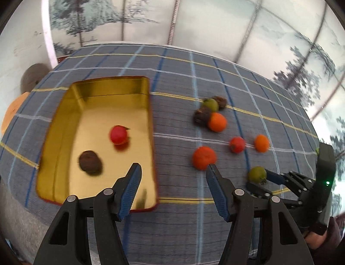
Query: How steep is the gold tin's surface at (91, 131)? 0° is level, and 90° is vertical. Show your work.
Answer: Normal (right, down, forward): (0.17, -0.55, -0.82)
Up: (0.16, -0.56, -0.81)
Result: 1 deg
